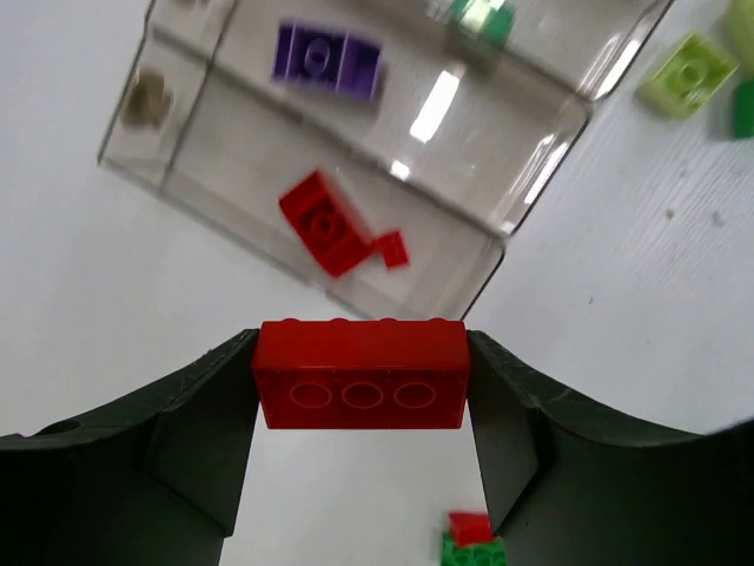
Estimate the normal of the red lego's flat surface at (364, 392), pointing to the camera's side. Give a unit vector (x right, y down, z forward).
x=-0.01, y=0.63, z=-0.78
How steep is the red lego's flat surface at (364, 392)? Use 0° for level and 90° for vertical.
28°
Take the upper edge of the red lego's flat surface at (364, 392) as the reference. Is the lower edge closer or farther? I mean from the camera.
Farther
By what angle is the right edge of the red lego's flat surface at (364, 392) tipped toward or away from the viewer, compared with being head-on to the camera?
Toward by 3°
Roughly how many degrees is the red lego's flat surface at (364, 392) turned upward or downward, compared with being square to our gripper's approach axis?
Up by 11°
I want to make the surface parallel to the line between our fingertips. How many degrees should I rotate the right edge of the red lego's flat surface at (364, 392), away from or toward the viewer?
0°
